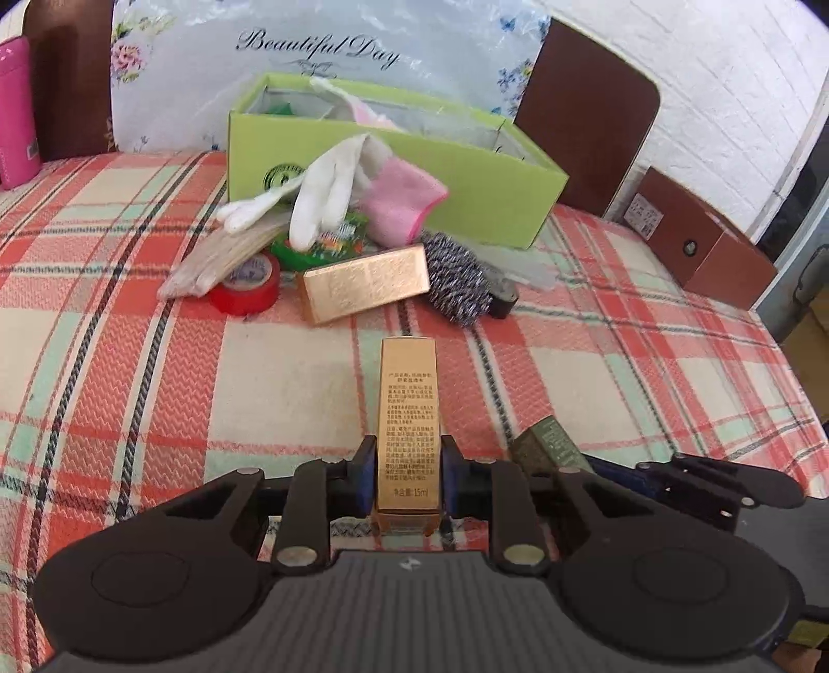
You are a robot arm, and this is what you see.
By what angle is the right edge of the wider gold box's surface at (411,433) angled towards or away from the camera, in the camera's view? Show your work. Normal (right, down, forward): x=0.02, y=-0.62, z=-0.78
Result: away from the camera by 1 degree
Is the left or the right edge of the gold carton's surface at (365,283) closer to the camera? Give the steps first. Normal (right, down, forward): x=0.53, y=0.16, z=-0.84
Result: the left edge
